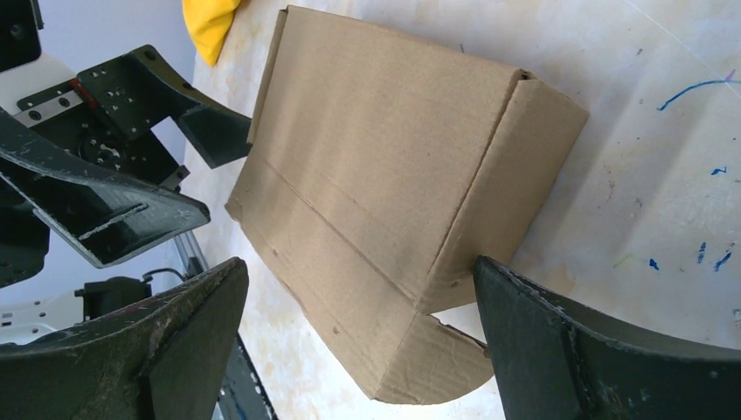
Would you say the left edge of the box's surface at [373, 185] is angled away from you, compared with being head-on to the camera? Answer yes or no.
Yes
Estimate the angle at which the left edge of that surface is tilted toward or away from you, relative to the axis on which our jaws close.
Away by 48°
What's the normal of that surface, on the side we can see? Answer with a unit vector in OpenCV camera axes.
[-0.73, -0.06, -0.68]
